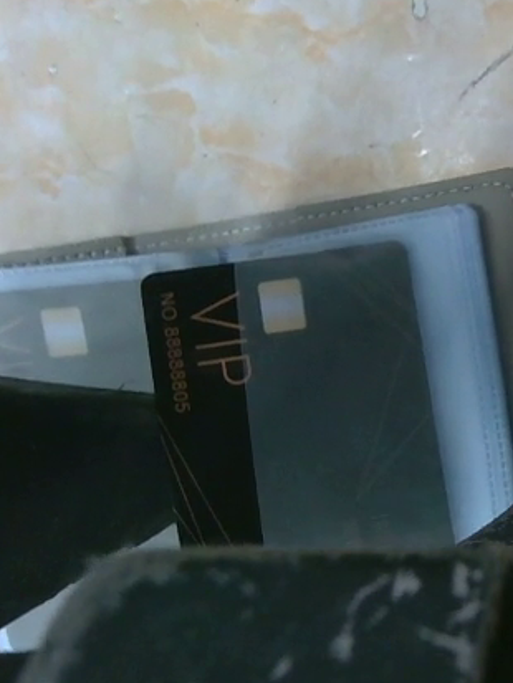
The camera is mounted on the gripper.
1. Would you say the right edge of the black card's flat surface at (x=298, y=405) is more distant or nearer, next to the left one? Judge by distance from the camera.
Nearer.
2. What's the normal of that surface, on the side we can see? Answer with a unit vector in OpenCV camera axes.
x=-0.35, y=0.03, z=-0.94
